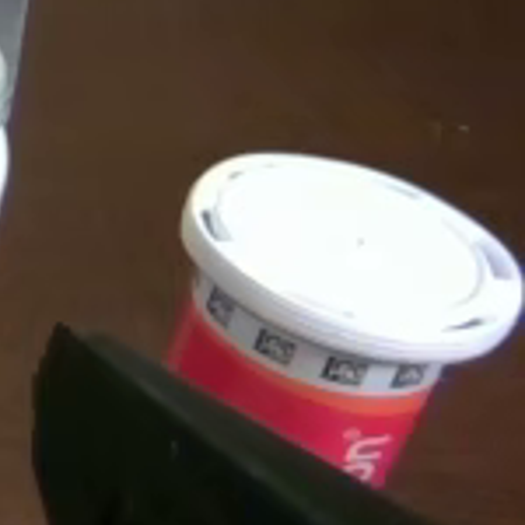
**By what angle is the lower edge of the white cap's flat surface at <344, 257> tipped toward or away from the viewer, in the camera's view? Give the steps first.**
Normal (right, down, forward): [0.20, -0.75, -0.63]
Result: toward by 51 degrees

